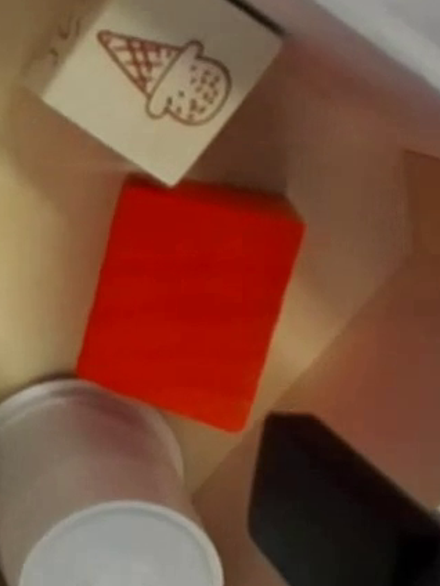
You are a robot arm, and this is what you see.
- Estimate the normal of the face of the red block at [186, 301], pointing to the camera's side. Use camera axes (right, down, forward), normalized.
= [0.13, 0.18, -0.98]
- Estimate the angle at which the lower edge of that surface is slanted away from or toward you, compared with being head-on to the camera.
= Away from me by 11 degrees
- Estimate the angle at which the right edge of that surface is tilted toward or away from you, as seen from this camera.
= Away from me by 6 degrees
